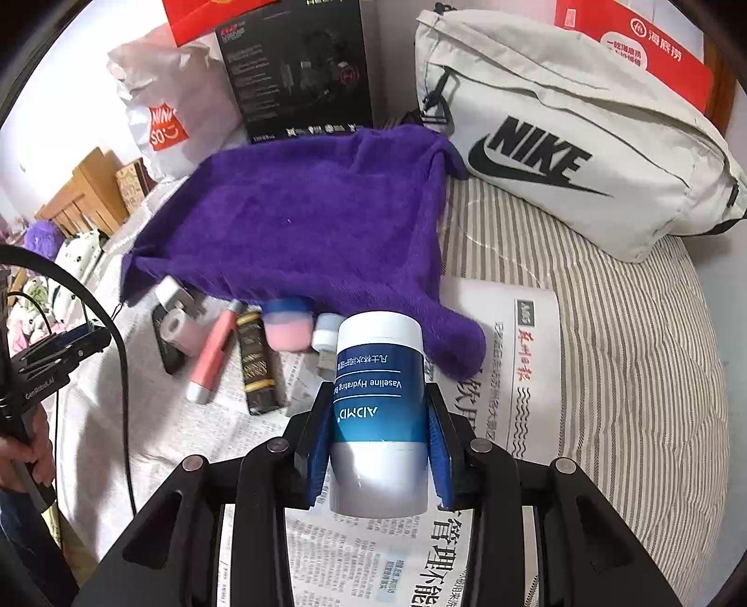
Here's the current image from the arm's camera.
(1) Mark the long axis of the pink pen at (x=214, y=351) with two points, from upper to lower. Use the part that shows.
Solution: (x=236, y=299) and (x=195, y=403)
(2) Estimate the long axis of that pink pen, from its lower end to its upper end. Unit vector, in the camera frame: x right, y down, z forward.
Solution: x=0.22, y=-0.84, z=0.49
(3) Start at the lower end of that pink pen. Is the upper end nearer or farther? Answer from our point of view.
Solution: Farther
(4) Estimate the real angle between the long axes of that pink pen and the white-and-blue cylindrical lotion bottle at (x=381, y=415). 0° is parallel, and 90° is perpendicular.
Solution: 14 degrees
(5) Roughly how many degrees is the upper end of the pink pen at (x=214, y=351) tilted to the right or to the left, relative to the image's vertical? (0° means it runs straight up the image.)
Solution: Right by 22 degrees
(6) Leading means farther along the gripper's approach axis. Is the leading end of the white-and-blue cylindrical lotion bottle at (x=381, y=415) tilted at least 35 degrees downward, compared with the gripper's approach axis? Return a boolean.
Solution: False
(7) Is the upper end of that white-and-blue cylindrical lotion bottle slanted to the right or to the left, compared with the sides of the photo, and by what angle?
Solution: Left by 2 degrees
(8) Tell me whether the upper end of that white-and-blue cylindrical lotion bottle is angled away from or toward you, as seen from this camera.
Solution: Away
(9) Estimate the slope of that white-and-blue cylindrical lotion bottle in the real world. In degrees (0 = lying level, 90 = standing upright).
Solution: 3 degrees
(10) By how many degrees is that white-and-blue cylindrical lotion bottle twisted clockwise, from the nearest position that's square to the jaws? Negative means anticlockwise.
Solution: -3
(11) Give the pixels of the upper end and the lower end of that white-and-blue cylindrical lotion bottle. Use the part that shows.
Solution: (x=377, y=311) and (x=384, y=518)
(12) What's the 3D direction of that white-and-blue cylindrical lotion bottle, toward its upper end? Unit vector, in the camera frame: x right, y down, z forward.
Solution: x=-0.02, y=-0.86, z=0.50
